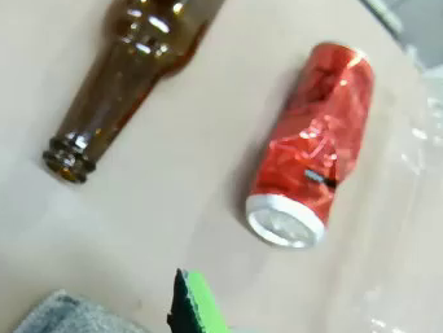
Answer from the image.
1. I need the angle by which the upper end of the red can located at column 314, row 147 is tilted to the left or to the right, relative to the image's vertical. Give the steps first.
Ends: upper column 350, row 46; lower column 271, row 244
Result: 22 degrees to the right
